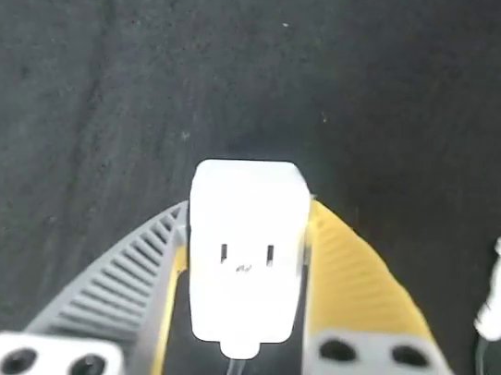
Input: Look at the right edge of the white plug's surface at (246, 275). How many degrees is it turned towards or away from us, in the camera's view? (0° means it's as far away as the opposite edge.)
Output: Away from us by 2 degrees.
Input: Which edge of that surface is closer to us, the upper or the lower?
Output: The upper edge.
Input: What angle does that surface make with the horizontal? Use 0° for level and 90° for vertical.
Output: 5 degrees.
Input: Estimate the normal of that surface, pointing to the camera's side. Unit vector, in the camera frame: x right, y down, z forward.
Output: x=0.04, y=0.32, z=-0.95
